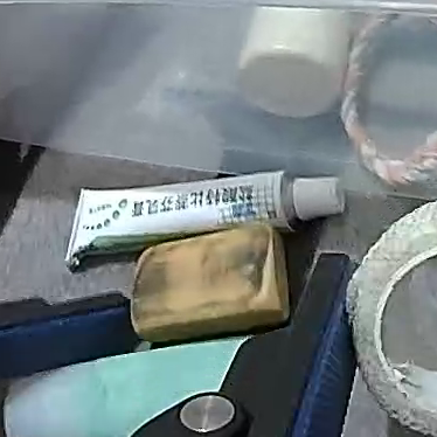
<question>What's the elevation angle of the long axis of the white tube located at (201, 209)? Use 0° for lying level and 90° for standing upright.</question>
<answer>0 degrees</answer>
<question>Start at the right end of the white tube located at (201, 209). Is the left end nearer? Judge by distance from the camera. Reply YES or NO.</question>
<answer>NO</answer>
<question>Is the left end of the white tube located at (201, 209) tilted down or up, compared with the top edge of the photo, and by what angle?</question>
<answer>down by 9 degrees</answer>
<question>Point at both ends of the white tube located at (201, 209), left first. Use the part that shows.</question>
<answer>(61, 229) and (342, 186)</answer>
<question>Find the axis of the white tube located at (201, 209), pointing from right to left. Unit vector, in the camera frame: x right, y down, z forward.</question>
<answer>[-0.91, 0.14, 0.40]</answer>
